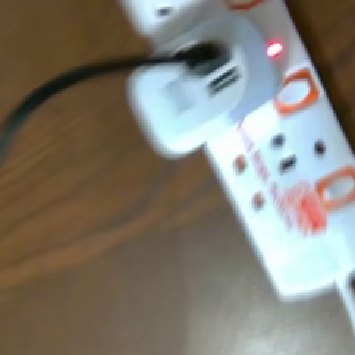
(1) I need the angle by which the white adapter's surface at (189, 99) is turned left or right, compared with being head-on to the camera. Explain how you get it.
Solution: Normal (right, down, forward): (-0.28, 0.23, -0.93)
Result: 15° left
